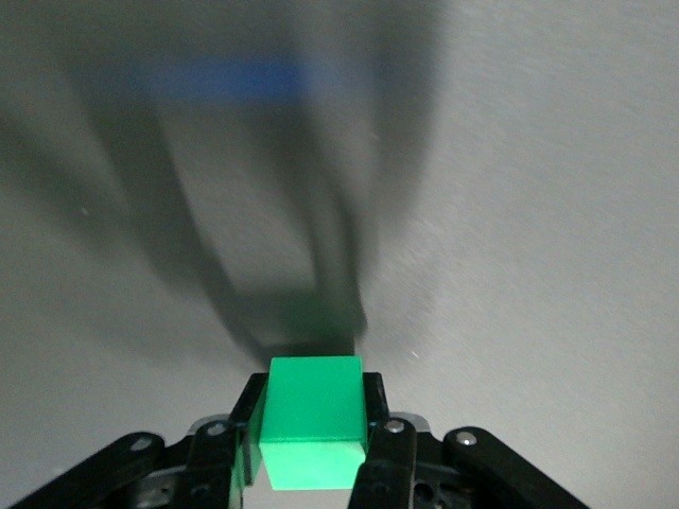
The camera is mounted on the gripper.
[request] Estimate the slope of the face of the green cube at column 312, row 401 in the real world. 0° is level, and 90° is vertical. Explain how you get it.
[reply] Normal (right, down, forward): x=0.02, y=-0.79, z=-0.61
Up: x=0.02, y=0.60, z=-0.80
Result: 89 degrees
